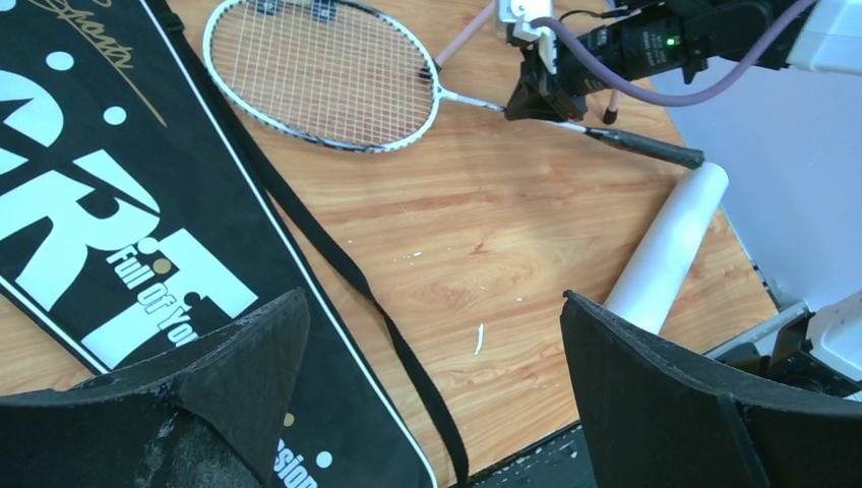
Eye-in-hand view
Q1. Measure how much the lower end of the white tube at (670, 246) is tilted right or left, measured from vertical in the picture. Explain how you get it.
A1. Ends: lower (628, 321); upper (716, 164)
Result: 29° left

